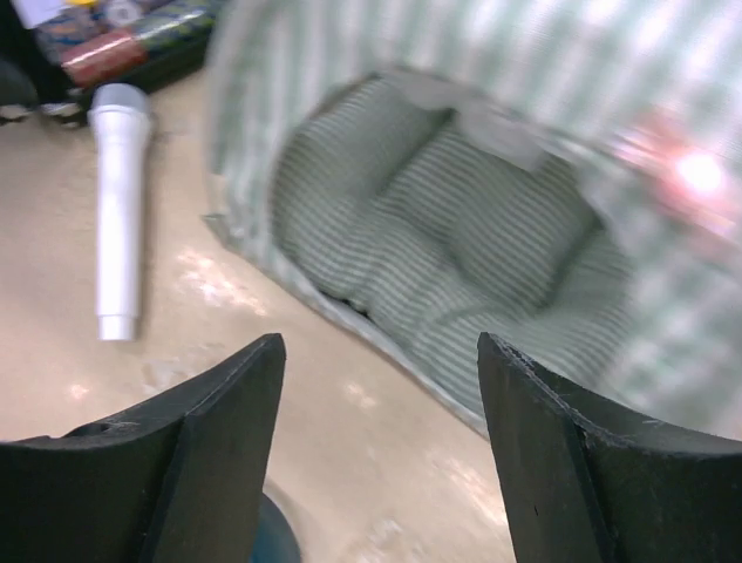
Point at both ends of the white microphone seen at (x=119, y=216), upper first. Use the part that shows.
(x=121, y=84) and (x=119, y=340)
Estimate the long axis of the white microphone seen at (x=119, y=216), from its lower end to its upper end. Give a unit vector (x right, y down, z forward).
(-0.09, -0.98, 0.20)
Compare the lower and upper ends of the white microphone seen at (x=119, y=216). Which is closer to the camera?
the lower end
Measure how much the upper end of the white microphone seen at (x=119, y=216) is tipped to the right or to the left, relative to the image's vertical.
0°
